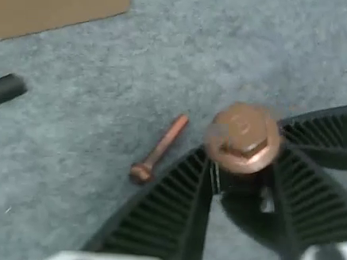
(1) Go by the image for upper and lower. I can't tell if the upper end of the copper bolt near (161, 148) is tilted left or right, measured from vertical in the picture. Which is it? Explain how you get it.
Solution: Ends: upper (186, 116); lower (134, 182)
Result: Right.
